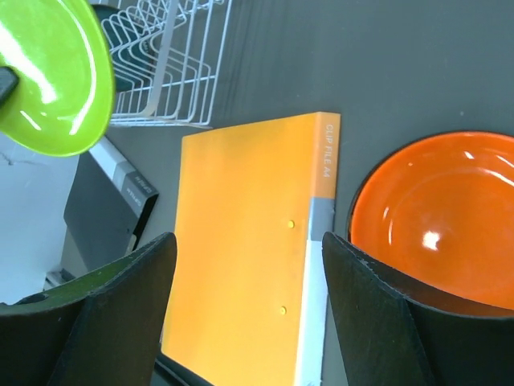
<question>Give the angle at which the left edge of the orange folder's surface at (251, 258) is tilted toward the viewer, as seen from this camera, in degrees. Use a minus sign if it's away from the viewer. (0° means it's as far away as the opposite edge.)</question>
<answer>-43</answer>
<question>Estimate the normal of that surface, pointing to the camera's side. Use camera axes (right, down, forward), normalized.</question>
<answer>[-0.67, -0.11, -0.73]</answer>
